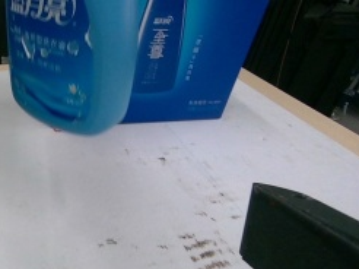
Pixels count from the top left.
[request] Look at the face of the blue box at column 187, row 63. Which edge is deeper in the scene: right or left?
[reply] Right.
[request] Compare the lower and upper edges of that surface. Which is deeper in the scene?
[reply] Lower.
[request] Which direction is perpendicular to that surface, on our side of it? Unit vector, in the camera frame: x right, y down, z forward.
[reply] [0.41, 0.55, -0.73]
